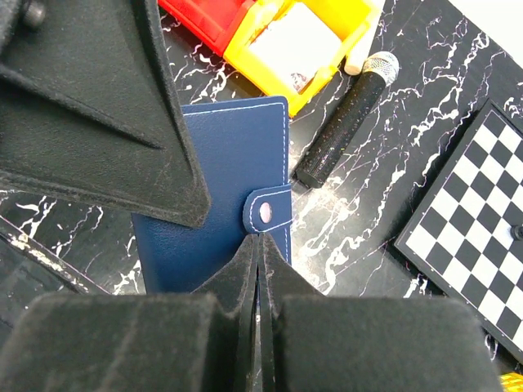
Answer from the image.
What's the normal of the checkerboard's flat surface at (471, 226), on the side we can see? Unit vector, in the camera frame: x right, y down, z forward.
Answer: (0.24, -0.17, -0.96)
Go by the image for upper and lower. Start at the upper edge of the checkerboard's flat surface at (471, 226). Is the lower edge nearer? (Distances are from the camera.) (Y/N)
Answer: Y
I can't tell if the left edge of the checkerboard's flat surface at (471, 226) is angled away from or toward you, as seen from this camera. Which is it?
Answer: toward me
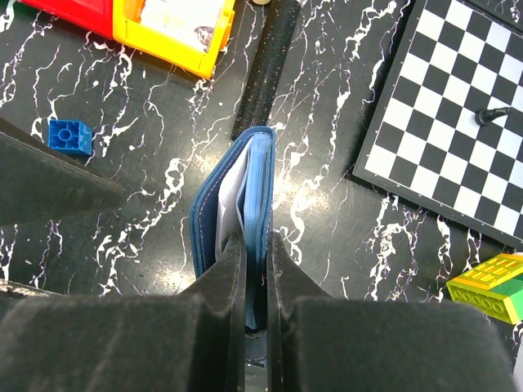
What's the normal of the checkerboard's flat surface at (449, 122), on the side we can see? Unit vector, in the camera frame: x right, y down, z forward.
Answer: (0.16, -0.04, -0.99)
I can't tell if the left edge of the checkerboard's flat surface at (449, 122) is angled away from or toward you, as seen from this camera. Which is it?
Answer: toward me
